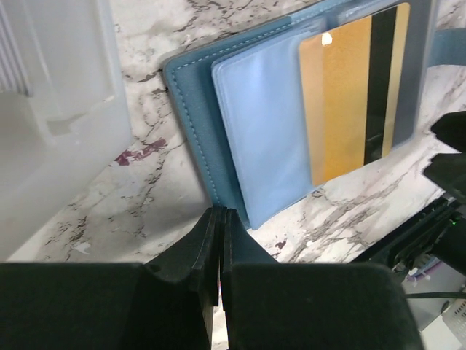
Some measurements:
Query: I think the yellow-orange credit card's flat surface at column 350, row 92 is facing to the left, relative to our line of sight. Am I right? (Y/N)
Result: N
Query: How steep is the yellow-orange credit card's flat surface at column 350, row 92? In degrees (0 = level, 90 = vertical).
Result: 11 degrees
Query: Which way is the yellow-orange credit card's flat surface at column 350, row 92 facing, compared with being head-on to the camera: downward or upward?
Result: downward
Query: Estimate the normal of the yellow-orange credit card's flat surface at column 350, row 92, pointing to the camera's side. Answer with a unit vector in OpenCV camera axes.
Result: (0.33, 0.54, -0.77)
